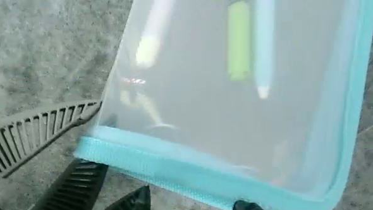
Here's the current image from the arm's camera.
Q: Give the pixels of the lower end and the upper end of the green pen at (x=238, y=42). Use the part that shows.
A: (x=237, y=80) and (x=240, y=1)
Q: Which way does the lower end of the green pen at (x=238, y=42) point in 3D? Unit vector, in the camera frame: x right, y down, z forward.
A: [0.01, 1.00, 0.02]
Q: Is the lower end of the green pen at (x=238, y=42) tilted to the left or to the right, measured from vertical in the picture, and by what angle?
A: 2° left
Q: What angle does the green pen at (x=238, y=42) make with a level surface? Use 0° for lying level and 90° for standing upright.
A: 5°
